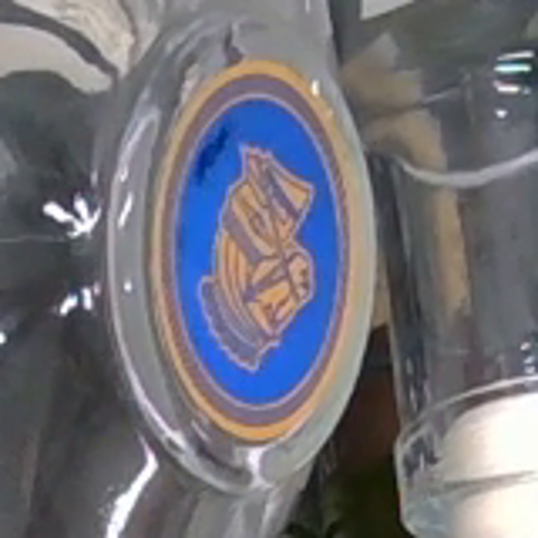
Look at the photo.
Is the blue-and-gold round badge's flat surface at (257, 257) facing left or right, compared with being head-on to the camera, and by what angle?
41 degrees right
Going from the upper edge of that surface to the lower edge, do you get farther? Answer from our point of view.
no
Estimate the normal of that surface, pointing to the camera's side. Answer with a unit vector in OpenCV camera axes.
(0.64, -0.22, -0.73)
